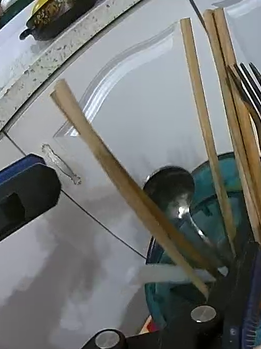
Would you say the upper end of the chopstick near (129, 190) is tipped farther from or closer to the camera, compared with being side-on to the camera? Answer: Closer
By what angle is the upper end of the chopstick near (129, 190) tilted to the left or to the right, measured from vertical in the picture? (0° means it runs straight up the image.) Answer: 38 degrees left
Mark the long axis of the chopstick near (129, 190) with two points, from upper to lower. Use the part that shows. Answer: (56, 82) and (215, 289)
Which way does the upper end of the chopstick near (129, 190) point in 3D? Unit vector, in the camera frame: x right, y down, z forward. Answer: x=-0.59, y=-0.76, z=-0.29
